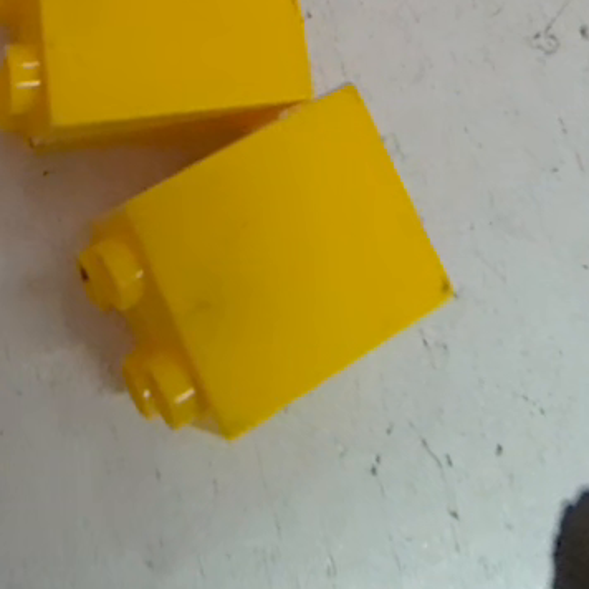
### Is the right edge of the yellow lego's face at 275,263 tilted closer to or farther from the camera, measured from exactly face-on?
farther from the camera

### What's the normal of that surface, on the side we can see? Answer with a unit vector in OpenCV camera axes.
x=0.36, y=-0.03, z=-0.93

